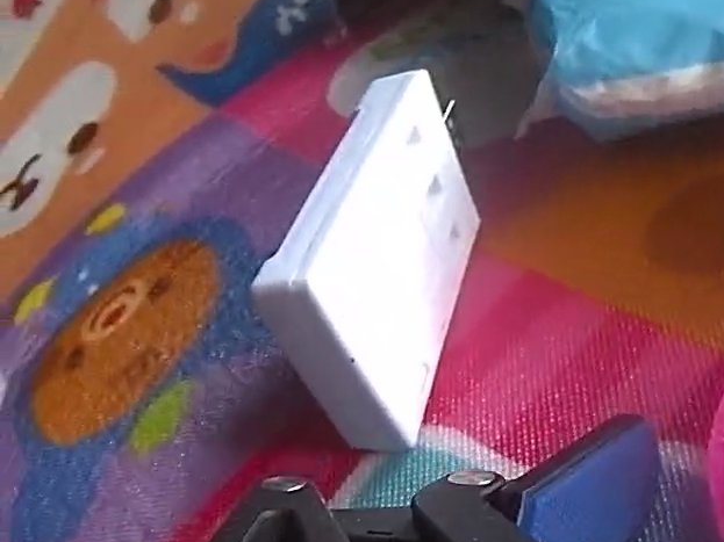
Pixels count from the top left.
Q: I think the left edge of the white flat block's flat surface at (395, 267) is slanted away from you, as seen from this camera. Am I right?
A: No.
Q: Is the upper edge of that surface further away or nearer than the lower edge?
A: Further away.
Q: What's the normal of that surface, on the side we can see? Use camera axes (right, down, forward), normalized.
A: [0.84, -0.11, -0.54]
